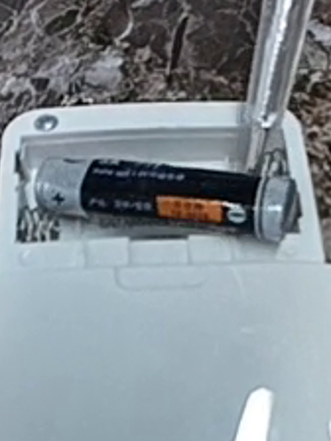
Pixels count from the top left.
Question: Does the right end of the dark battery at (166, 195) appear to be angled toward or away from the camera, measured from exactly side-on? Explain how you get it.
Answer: Ends: right (298, 215); left (34, 181)
Axis, left to right (right, down, forward): (0.96, 0.14, -0.24)
Result: Toward.

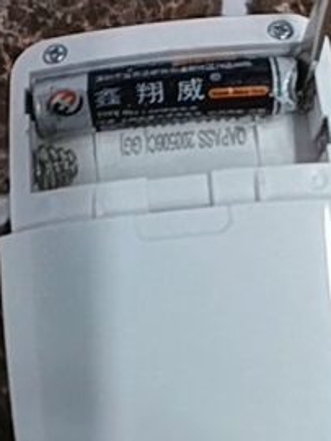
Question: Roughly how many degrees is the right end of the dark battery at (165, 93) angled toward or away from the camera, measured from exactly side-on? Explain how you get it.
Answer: Ends: right (298, 89); left (33, 108)
Axis, left to right (right, down, forward): (1.00, -0.06, -0.07)
Result: 4° toward.

